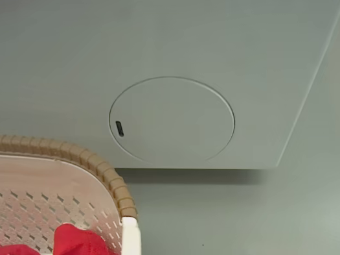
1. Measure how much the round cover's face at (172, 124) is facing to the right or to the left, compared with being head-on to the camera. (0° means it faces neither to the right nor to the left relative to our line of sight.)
Left by 2°.
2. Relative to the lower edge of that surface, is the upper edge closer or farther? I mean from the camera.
Closer.
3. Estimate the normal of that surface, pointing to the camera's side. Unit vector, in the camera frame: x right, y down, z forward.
(-0.02, 0.71, -0.71)
